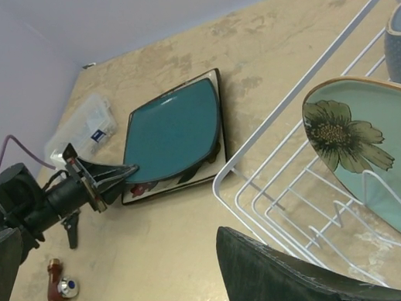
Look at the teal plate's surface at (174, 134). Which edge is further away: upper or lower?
Upper
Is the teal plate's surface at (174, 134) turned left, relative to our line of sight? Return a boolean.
True
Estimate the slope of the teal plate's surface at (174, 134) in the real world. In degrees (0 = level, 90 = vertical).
1°
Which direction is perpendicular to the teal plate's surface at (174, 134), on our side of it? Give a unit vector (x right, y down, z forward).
x=-0.52, y=-0.46, z=-0.72
